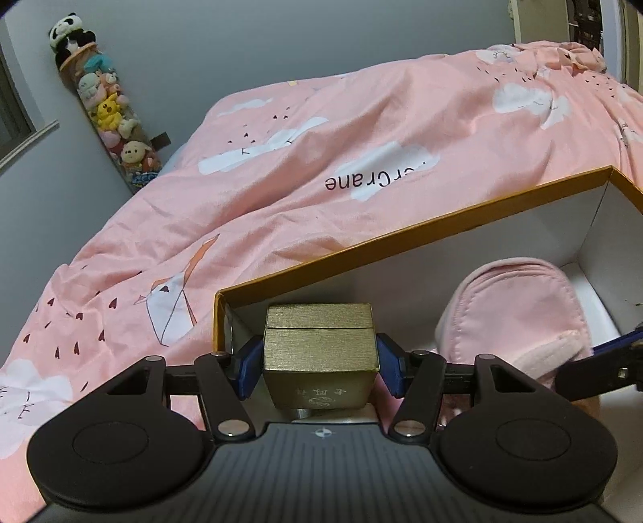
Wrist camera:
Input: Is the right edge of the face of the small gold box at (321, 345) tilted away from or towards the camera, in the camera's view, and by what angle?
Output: 0°
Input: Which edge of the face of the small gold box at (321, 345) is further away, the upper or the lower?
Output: Upper
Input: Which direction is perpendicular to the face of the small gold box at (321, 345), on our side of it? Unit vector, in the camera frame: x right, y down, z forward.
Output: (0.01, -0.69, -0.72)
